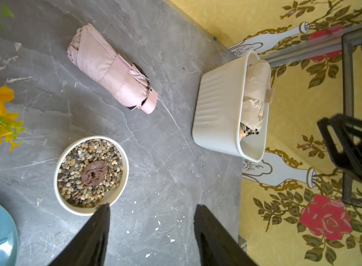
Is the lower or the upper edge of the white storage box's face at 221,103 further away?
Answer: The upper edge
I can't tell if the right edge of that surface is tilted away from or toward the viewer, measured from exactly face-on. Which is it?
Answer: Toward the viewer
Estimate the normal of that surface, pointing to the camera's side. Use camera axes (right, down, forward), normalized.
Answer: (-0.73, -0.26, -0.64)
